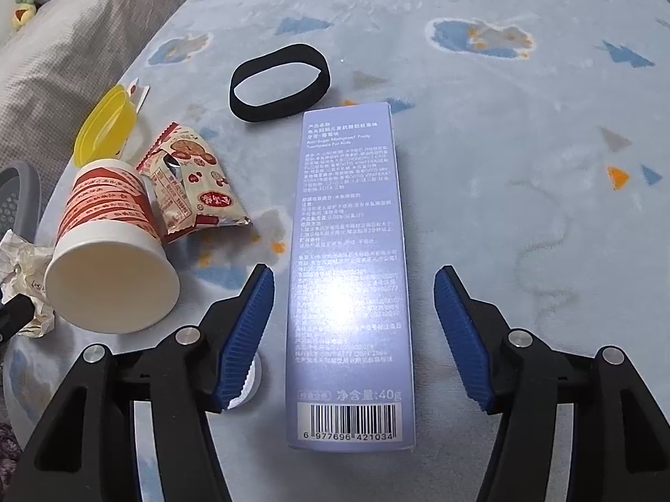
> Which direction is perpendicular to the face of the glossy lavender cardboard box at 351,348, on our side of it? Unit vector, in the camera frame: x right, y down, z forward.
x=-0.19, y=-0.41, z=-0.89
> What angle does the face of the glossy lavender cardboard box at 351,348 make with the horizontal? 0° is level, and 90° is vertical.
3 degrees
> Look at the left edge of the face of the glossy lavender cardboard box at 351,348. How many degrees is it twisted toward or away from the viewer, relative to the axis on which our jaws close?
away from the viewer by 8 degrees
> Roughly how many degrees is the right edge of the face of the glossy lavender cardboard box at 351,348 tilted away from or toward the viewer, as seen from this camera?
toward the viewer by 9 degrees
